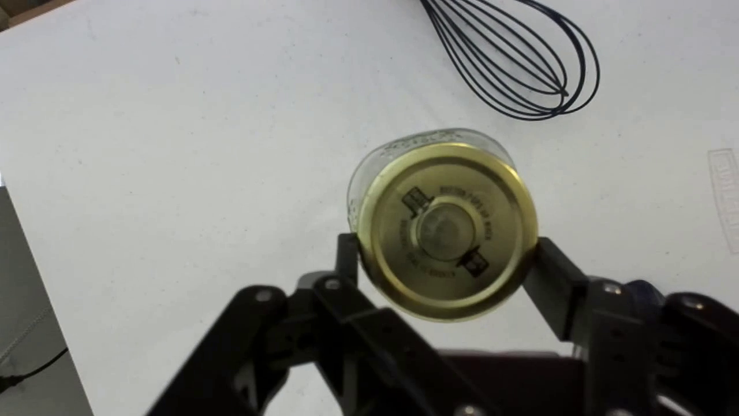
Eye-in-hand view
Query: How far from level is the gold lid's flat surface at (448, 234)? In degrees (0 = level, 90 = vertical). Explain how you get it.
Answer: Normal (right, down, forward): [-0.05, 0.22, -0.97]
Up: [-0.12, 0.14, -0.98]
Result: 6 deg
